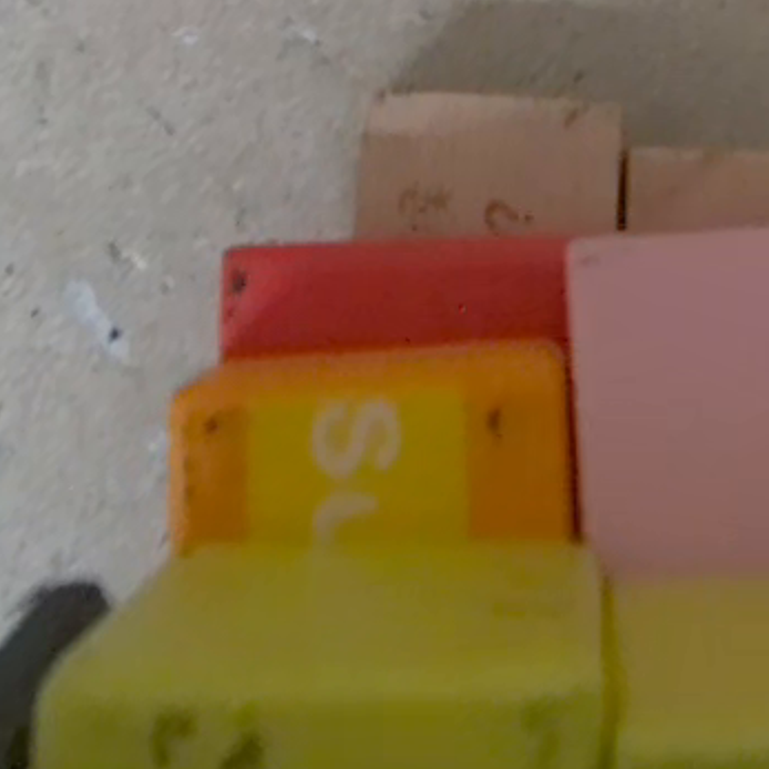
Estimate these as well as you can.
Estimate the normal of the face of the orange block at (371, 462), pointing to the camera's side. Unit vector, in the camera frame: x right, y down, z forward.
(-0.11, 0.07, -0.99)
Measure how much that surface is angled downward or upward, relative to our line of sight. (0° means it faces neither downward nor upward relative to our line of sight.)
6 degrees down
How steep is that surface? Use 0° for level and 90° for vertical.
3 degrees
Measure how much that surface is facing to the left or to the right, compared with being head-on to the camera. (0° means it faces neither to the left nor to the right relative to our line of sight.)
7 degrees left
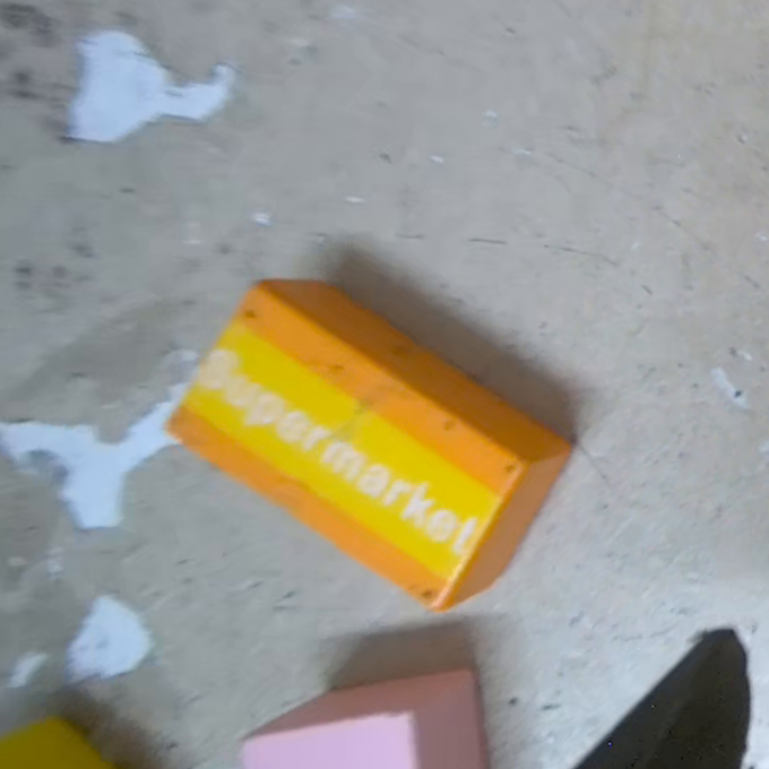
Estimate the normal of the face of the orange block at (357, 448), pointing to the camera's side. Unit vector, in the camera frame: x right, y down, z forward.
(-0.65, 0.07, -0.75)
